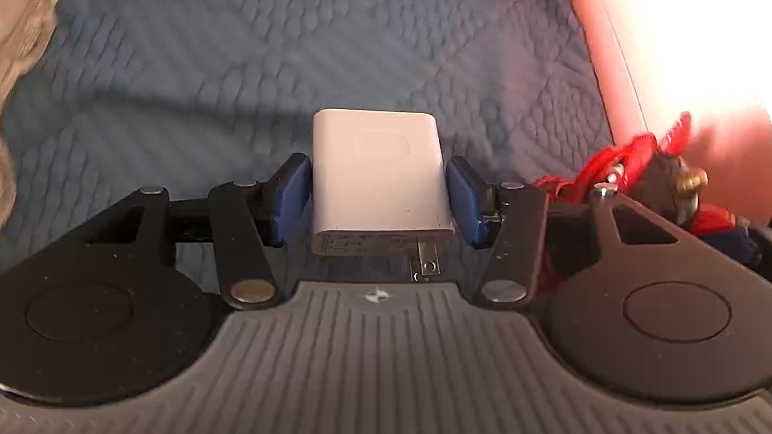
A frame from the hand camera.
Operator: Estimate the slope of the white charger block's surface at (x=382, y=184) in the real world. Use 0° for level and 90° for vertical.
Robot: 17 degrees.
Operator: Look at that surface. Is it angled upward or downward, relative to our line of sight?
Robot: Up.
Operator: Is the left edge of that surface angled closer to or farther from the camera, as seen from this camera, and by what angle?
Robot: Closer by 7 degrees.
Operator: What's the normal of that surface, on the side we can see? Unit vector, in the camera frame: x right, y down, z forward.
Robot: (0.12, -0.29, -0.95)
